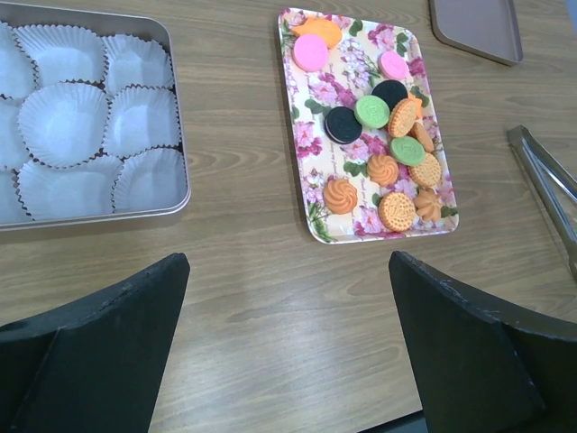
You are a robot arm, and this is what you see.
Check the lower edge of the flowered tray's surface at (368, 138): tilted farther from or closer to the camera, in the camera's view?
closer to the camera
